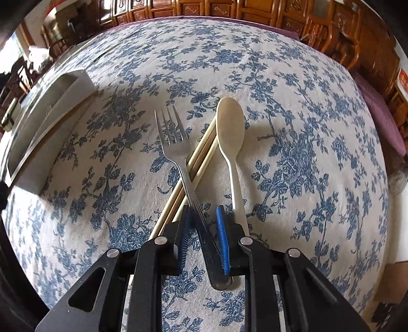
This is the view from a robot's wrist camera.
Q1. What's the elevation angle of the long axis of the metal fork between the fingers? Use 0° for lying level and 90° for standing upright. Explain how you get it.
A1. Ends: upper <164, 107>; lower <224, 289>
Axis, lower to upper (right, down, forward): [-0.32, -0.86, 0.40]
Up: [-0.02, -0.39, -0.92]
Result: 2 degrees

